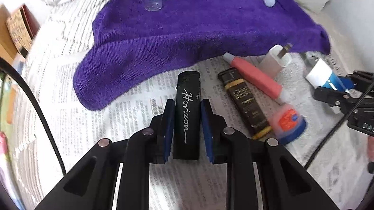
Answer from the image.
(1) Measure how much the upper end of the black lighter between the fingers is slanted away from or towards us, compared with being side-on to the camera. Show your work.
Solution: Ends: upper (x=188, y=70); lower (x=185, y=160)
Axis, lower to upper (right, down, forward): (0.04, -0.95, 0.30)
Result: 15 deg away
